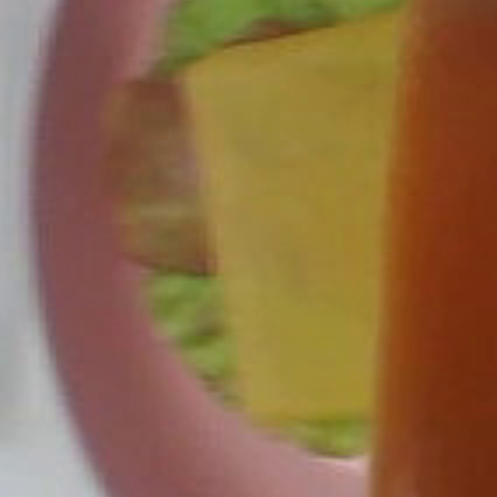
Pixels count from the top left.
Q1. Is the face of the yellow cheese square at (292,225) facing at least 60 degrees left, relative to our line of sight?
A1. no

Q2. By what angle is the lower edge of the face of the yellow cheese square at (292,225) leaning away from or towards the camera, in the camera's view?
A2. 6 degrees away from the camera

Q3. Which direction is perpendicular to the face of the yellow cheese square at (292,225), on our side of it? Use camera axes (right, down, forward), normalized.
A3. [-0.69, 0.09, -0.72]

